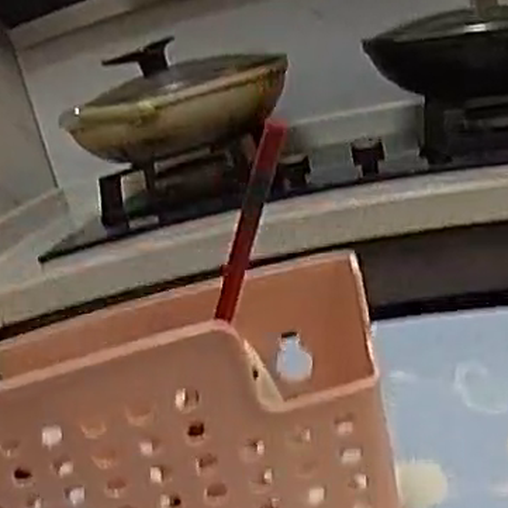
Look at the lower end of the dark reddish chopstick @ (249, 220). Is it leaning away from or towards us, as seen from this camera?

away from us

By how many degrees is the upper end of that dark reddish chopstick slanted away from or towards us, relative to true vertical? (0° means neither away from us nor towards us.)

towards us by 6 deg

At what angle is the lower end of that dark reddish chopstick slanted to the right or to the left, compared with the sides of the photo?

to the left by 15 deg

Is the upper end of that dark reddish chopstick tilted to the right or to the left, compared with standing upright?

to the right

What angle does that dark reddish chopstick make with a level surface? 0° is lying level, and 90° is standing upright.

63 deg

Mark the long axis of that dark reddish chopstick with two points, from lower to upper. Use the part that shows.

(222, 322) and (277, 119)

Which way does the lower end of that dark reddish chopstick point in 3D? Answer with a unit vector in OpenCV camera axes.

x=-0.23, y=0.93, z=0.28

